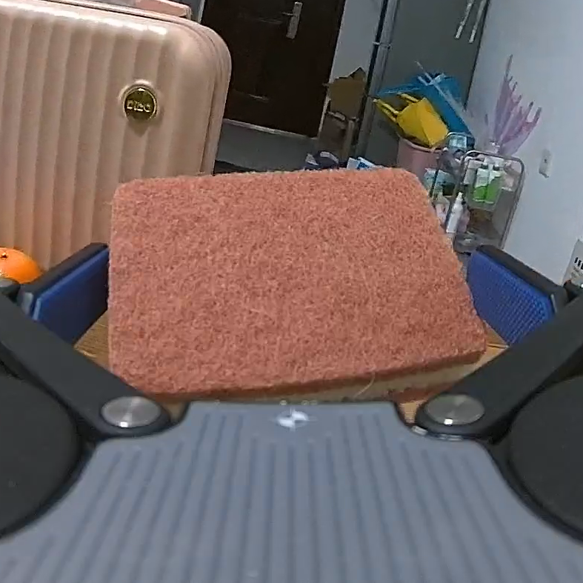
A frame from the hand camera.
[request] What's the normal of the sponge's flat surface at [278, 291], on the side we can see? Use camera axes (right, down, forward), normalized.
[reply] [0.11, -0.60, -0.79]
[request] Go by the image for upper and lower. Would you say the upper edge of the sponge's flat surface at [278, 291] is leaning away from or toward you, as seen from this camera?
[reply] Away
